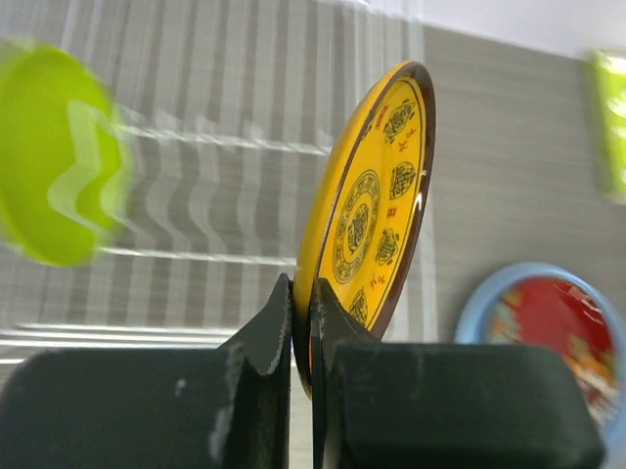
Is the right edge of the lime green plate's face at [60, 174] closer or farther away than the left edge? Farther away.
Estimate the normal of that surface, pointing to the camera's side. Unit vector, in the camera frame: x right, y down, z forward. x=0.99, y=-0.04, z=-0.14
